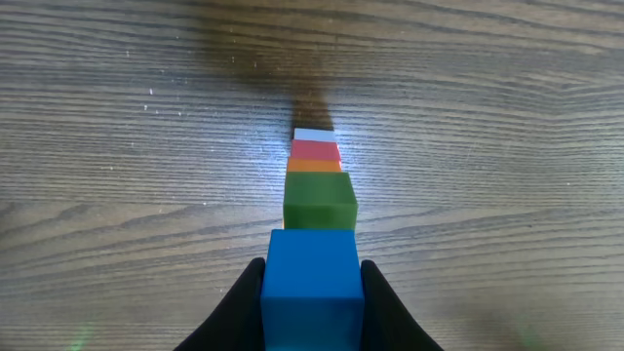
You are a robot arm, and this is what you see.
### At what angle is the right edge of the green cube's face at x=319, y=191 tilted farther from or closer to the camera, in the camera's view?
1° farther

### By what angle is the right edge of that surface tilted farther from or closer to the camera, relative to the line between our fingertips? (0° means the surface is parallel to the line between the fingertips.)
1° closer

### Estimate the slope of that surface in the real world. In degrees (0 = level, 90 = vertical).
86°

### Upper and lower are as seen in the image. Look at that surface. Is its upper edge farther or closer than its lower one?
farther

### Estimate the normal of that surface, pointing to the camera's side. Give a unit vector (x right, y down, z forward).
[0.00, -0.88, -0.48]

